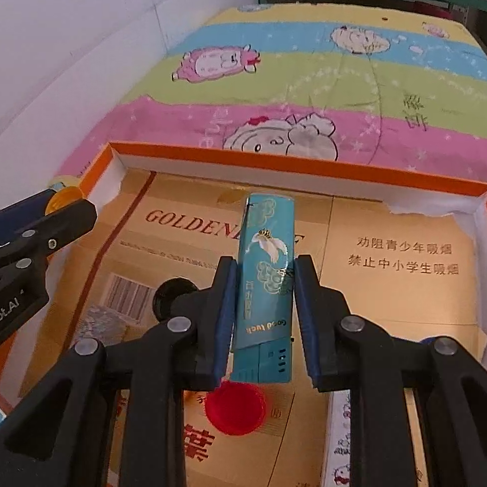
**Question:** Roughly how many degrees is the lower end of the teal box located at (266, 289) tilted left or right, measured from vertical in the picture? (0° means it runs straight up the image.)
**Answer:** 2° left.

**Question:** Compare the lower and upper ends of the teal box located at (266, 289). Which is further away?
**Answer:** Upper.

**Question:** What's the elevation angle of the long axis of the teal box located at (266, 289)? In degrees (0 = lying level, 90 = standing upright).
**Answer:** 7°.

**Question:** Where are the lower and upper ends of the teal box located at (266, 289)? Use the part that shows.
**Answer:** (261, 383) and (270, 193)

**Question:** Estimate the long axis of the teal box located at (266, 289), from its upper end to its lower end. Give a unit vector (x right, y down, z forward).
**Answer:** (-0.08, 0.92, -0.39)

